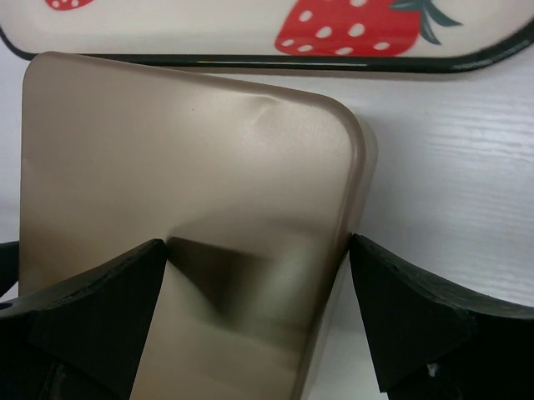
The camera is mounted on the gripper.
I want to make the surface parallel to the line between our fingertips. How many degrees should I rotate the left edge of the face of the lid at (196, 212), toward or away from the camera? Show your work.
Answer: Normal (right, down, forward): (-0.37, 0.11, -0.92)
Line between the fingertips: (1.00, -0.01, -0.01)
Result: turn it toward the camera by 21 degrees
